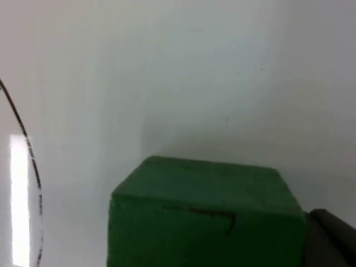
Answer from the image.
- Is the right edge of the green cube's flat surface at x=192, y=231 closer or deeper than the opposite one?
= Closer
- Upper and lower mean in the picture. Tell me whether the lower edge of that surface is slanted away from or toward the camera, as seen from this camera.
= Away
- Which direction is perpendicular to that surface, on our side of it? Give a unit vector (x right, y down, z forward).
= (-0.22, 0.13, -0.97)
